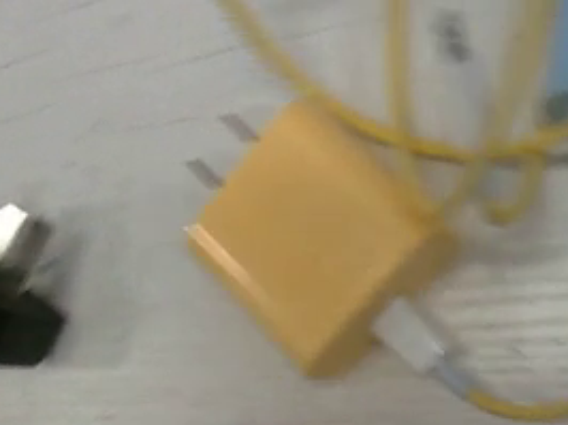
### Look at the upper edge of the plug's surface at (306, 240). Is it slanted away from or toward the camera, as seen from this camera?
away from the camera

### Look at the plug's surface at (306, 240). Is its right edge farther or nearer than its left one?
nearer

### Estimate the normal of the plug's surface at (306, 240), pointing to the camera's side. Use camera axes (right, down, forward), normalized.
[-0.39, -0.17, -0.91]

